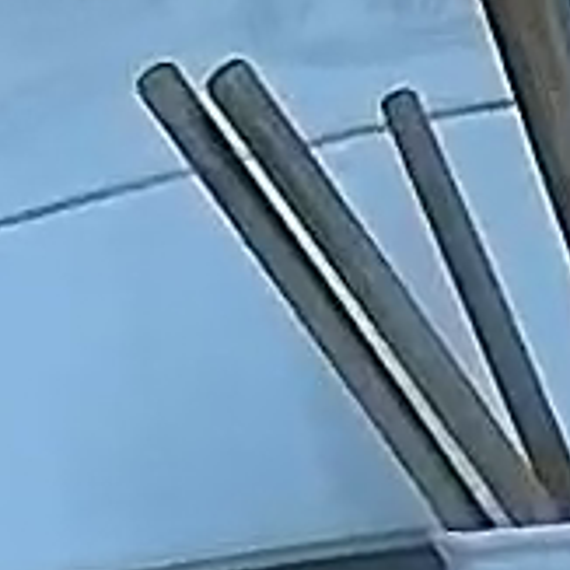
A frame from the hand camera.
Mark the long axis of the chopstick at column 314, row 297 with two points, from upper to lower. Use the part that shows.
column 149, row 64 and column 480, row 533
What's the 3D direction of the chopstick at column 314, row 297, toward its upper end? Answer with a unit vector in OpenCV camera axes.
x=-0.56, y=-0.80, z=-0.21
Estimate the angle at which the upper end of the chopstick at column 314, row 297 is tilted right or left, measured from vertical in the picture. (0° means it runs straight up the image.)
left by 35 deg
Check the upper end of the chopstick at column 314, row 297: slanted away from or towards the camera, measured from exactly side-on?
towards the camera
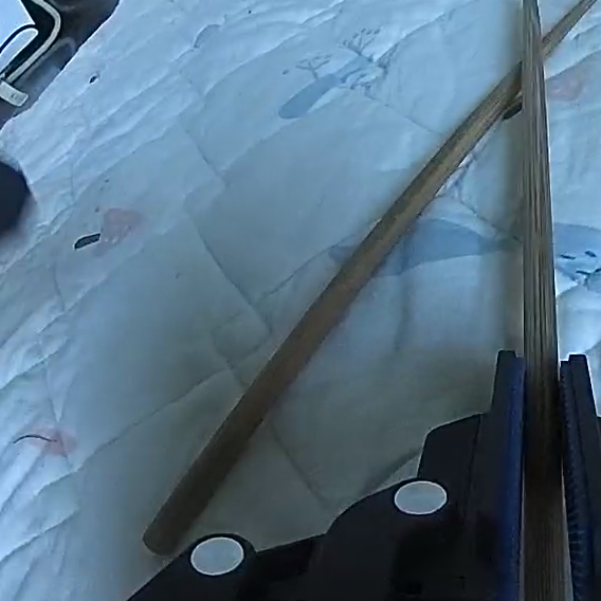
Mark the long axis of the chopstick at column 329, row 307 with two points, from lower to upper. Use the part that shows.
column 151, row 551 and column 523, row 69
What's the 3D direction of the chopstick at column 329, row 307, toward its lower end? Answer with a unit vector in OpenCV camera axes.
x=-0.61, y=0.76, z=-0.23
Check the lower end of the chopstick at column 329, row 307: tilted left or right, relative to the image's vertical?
left
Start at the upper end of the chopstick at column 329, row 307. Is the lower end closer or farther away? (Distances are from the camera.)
closer
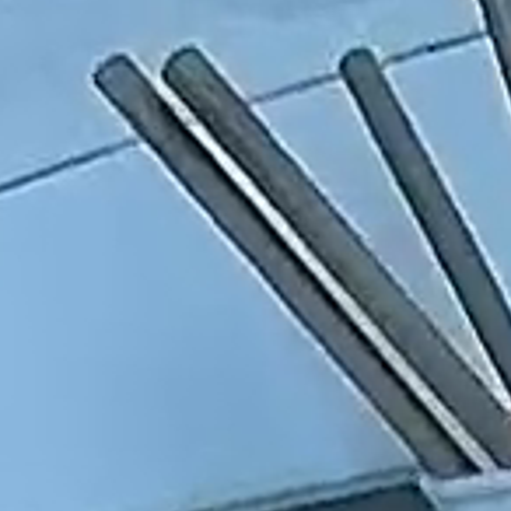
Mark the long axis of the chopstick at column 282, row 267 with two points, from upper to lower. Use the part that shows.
column 103, row 60 and column 464, row 476
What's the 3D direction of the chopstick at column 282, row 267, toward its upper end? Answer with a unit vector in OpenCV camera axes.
x=-0.64, y=-0.73, z=-0.23
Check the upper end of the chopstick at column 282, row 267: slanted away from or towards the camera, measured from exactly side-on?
towards the camera
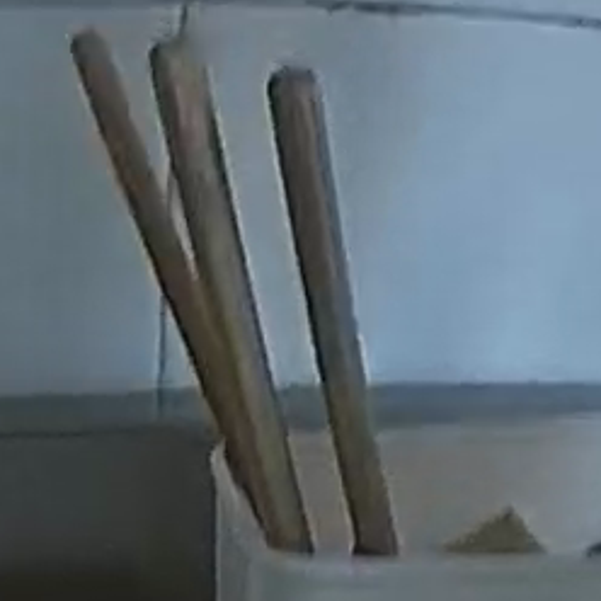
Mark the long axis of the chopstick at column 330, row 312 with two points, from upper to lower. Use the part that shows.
column 291, row 65 and column 378, row 558
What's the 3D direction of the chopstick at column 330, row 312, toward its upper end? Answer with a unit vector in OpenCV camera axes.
x=-0.16, y=-0.74, z=-0.65
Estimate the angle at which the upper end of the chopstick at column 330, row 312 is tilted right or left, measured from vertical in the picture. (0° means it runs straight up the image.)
left by 10 deg
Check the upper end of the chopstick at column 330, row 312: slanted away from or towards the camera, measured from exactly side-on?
towards the camera
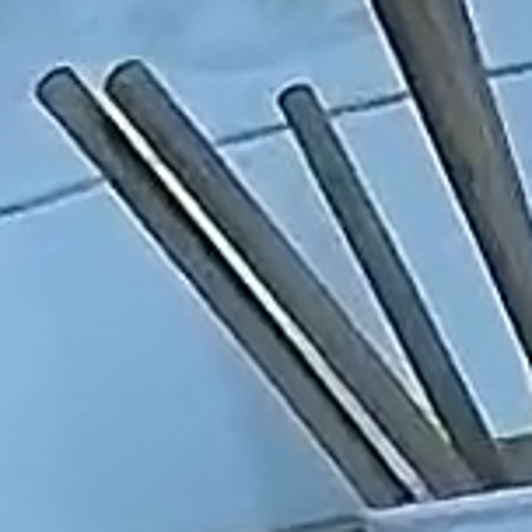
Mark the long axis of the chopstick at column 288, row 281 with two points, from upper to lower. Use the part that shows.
column 114, row 67 and column 463, row 500
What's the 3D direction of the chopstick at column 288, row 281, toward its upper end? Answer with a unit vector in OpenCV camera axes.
x=-0.58, y=-0.73, z=-0.37
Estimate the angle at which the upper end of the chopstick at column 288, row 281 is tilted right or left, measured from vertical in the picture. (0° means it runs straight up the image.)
left by 39 deg
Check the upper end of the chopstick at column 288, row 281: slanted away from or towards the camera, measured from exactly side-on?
towards the camera
